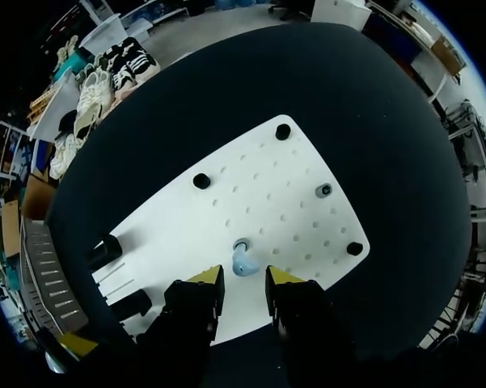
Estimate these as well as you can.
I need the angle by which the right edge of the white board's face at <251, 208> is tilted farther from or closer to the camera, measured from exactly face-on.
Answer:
Closer by 1°.
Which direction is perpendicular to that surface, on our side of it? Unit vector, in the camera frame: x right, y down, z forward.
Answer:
x=-0.07, y=-0.13, z=-0.99
